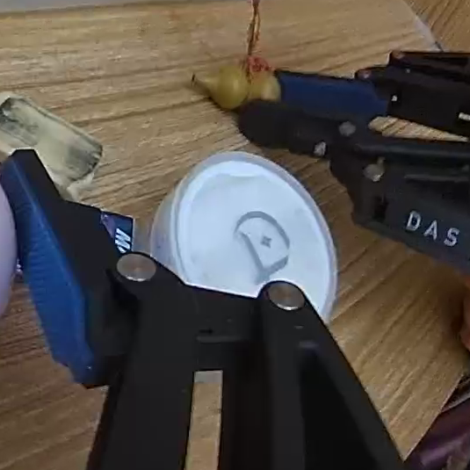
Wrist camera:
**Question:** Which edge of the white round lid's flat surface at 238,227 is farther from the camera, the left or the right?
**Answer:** right

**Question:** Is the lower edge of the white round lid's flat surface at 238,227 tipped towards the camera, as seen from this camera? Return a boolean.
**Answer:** true

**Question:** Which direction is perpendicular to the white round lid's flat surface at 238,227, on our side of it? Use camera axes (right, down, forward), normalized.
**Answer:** [0.59, -0.46, -0.67]

